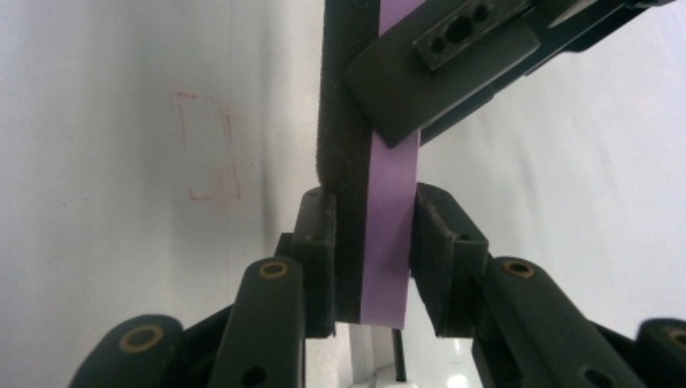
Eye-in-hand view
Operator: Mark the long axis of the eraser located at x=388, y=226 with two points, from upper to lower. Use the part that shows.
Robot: x=393, y=130 and x=383, y=327
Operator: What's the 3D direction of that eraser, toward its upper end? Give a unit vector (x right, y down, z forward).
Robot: (0.03, -0.99, -0.14)
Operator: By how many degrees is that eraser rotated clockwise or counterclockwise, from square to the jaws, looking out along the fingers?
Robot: 1° clockwise
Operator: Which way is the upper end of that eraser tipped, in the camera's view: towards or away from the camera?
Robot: towards
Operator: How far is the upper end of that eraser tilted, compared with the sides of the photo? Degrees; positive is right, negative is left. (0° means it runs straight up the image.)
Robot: 3
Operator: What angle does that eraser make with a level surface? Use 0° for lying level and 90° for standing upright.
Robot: 18°
